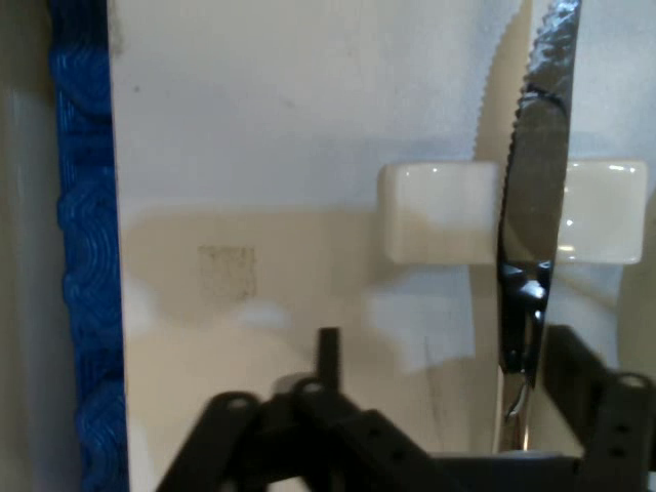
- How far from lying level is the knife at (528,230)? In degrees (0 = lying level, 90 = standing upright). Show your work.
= Ends: upper (554,0); lower (506,451)
Axis, lower to upper (right, down, forward): [0.03, -0.97, -0.24]
Up: [-0.07, 0.12, -0.99]
Result: 6 degrees
